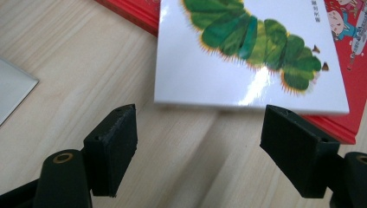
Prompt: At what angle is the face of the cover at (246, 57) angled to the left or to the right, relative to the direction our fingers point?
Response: 6° right.

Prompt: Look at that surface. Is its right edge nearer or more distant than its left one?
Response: More distant.

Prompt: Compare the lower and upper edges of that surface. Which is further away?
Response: Upper.

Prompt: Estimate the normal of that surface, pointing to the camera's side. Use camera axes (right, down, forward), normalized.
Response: x=0.09, y=-0.25, z=-0.96

